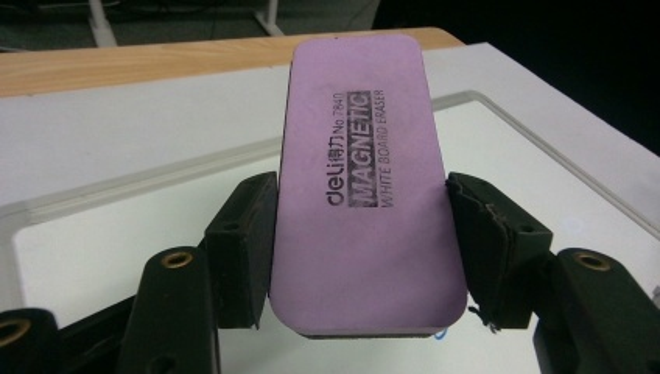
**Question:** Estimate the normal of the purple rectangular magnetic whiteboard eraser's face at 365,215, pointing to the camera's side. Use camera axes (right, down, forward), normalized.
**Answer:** (0.01, -0.45, -0.89)

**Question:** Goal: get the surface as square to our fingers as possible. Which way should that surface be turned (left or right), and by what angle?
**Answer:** Turn it 1° left

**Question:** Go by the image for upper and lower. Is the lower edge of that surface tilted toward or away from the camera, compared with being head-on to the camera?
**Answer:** Toward the camera

